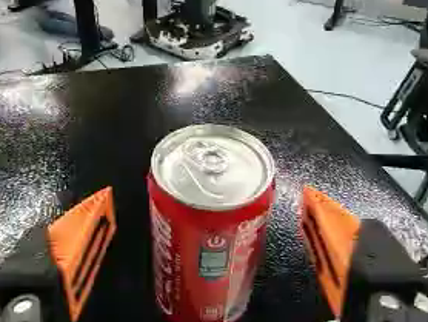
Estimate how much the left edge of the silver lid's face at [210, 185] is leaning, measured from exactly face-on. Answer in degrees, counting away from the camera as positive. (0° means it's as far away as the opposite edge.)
-5
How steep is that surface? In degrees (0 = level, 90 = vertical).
3°
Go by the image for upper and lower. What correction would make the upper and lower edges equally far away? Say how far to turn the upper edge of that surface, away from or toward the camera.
Turn it 42° toward the camera
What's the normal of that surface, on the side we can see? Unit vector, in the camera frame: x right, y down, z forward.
[0.07, -0.72, -0.69]
